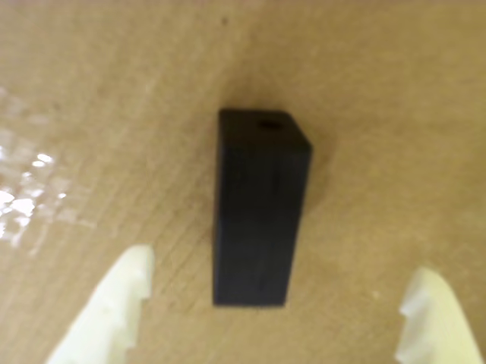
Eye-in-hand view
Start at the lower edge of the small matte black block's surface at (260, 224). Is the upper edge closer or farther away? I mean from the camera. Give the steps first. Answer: Normal (right, down, forward): (0.11, 0.53, -0.84)
Result: Closer.
